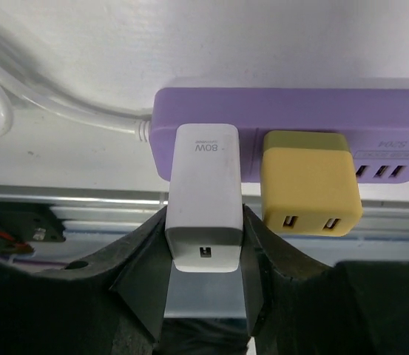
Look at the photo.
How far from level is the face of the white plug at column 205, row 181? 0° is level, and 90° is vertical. 86°
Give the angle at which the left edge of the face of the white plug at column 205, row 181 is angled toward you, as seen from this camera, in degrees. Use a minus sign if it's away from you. -3
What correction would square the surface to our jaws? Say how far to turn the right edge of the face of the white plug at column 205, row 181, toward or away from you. 0°
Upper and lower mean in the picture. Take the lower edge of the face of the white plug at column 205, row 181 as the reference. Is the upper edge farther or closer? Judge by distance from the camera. farther
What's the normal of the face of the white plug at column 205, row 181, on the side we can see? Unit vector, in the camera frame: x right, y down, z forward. x=-0.04, y=-0.52, z=-0.85
